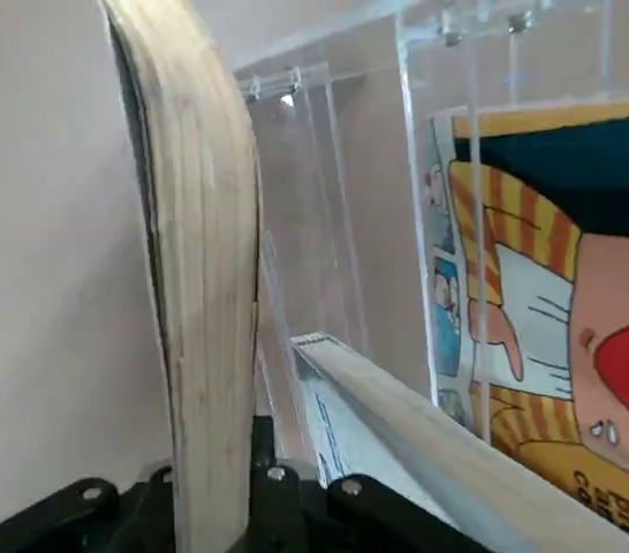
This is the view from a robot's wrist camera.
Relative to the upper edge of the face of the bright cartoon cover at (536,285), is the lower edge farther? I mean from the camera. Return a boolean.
true
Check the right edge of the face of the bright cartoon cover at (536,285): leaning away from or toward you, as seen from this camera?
toward
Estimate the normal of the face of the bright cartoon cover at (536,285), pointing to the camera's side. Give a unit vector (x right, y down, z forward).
[-0.89, 0.29, -0.36]
